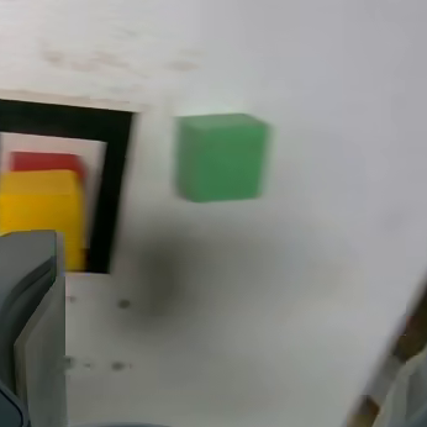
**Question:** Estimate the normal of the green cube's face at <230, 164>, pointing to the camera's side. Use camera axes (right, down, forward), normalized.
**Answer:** x=0.25, y=0.31, z=-0.92

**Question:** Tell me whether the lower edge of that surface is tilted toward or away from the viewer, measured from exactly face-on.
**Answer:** Away

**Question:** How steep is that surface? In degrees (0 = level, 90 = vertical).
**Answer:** 4 degrees

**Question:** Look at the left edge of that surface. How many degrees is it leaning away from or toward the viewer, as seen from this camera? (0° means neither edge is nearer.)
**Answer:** Toward by 16 degrees

